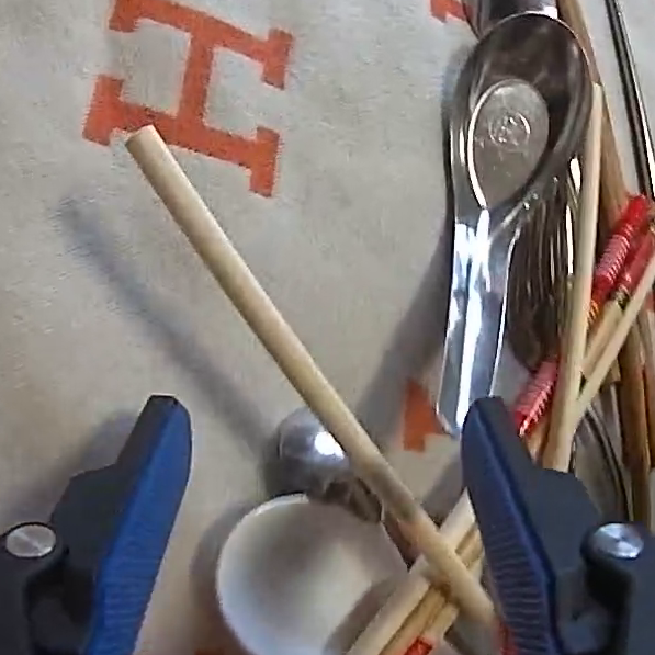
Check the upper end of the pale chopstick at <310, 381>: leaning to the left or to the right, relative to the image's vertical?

to the left

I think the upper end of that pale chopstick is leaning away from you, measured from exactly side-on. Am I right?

no

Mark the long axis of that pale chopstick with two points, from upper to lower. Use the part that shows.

<139, 129> and <492, 623>

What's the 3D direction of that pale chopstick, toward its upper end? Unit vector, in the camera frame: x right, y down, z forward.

x=-0.56, y=-0.81, z=-0.18

